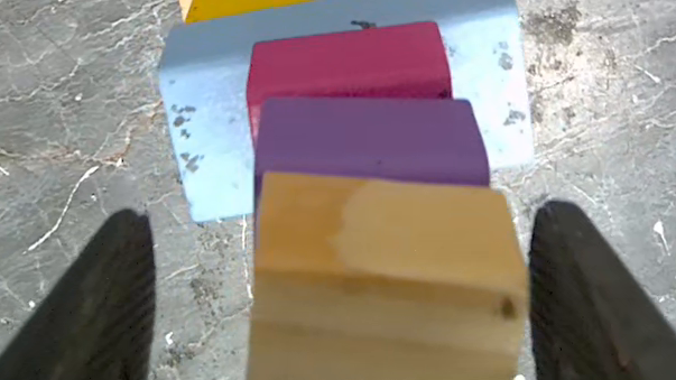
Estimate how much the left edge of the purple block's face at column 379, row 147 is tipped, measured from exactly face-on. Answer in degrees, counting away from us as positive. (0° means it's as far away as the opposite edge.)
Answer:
1
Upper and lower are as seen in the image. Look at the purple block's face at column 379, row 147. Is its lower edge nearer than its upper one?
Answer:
Yes
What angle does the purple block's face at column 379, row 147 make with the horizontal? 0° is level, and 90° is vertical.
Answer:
84°
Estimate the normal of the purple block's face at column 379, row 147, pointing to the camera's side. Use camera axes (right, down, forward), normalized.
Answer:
x=-0.04, y=-0.72, z=-0.70
